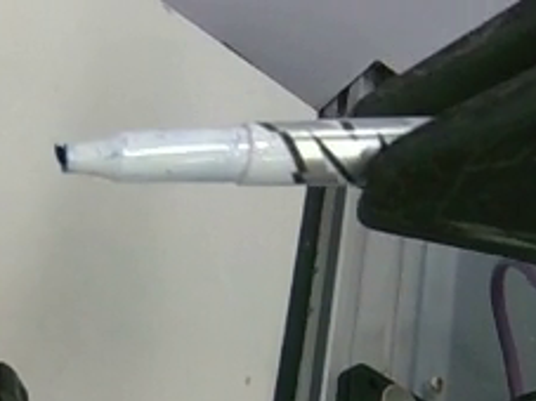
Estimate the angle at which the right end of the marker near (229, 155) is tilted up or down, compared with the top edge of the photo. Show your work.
Ends: right (421, 150); left (55, 160)
Result: up by 2°
